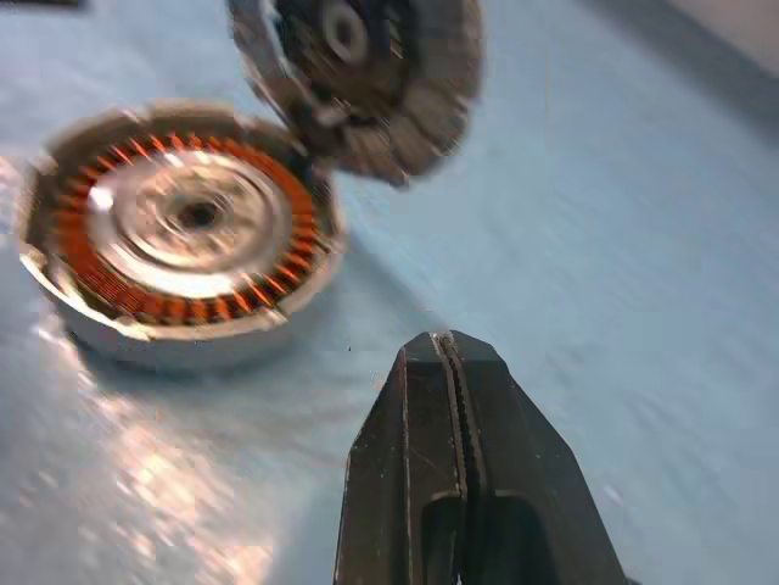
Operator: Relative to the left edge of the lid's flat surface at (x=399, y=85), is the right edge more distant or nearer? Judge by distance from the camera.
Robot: Nearer.
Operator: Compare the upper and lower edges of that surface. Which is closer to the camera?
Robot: The upper edge.
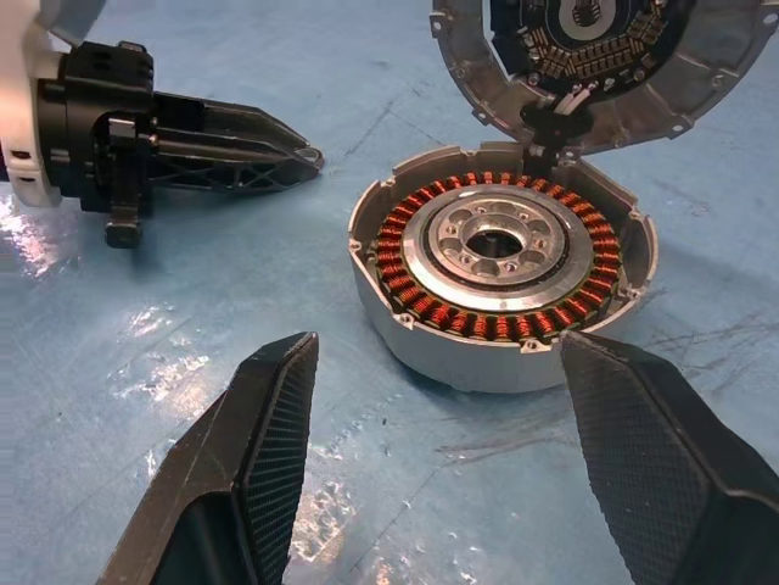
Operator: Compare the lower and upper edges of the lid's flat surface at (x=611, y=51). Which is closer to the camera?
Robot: The upper edge.
